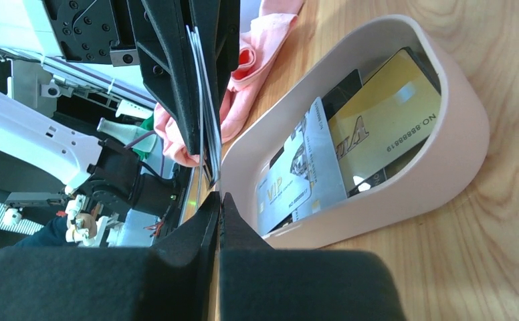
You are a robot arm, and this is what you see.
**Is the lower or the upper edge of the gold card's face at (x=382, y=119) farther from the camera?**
The upper edge.

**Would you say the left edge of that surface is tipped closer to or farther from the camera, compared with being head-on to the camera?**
Farther from the camera.

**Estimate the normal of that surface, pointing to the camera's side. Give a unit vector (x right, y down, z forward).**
[-0.85, -0.30, -0.43]

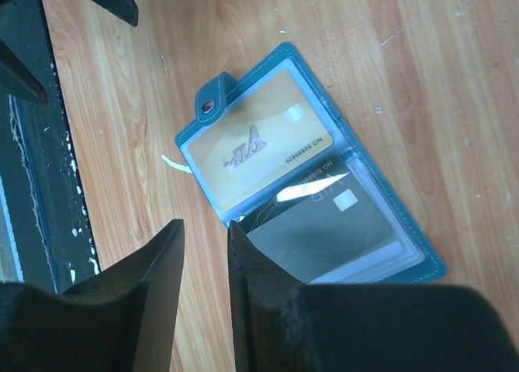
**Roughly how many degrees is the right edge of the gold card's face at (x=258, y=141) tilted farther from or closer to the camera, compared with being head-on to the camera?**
22° closer to the camera.

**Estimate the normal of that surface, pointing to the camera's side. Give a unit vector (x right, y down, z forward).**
[-0.37, 0.09, -0.93]

